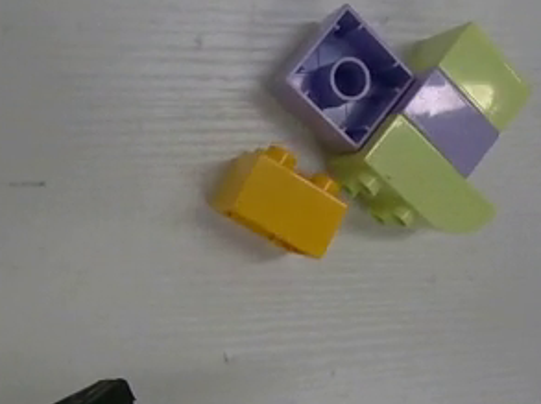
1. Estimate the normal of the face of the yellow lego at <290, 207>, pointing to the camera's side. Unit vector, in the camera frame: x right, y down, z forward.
(0.27, 0.02, -0.96)
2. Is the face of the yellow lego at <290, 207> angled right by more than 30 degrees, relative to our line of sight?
No.
